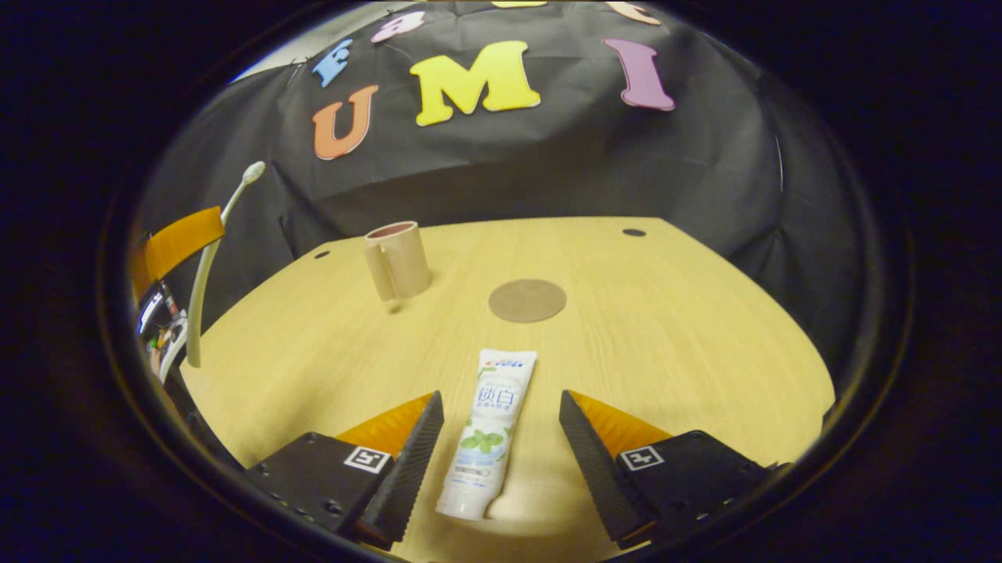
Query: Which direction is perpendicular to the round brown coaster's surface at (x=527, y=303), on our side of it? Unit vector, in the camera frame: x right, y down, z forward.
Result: [-0.11, -0.86, -0.50]
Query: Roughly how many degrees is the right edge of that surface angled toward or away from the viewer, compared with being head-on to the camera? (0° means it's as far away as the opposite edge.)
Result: toward the viewer by 5°
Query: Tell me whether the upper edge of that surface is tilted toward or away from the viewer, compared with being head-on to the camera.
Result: away from the viewer
